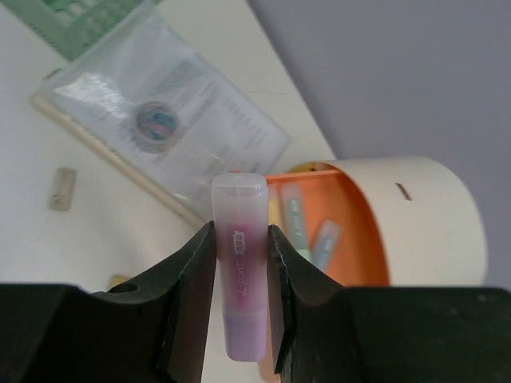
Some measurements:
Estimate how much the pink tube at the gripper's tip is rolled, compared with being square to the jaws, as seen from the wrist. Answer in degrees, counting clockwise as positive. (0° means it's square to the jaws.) -1
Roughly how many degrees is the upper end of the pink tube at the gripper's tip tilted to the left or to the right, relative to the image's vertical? to the left by 1 degree
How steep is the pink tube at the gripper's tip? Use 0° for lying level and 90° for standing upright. 29 degrees
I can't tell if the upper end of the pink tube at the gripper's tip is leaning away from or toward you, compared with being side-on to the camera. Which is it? toward me
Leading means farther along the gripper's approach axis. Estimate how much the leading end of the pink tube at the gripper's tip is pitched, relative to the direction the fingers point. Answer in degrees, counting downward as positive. -61
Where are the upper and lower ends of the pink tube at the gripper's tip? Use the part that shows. (241, 173) and (245, 361)
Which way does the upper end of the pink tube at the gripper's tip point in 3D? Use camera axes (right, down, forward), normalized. x=-0.01, y=-0.93, z=-0.36
